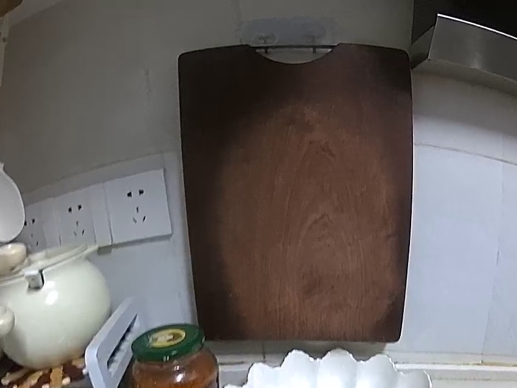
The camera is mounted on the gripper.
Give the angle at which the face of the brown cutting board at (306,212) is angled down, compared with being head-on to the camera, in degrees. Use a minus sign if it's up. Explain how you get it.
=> Normal (right, down, forward): [-0.10, 0.03, -0.99]
Result: 5
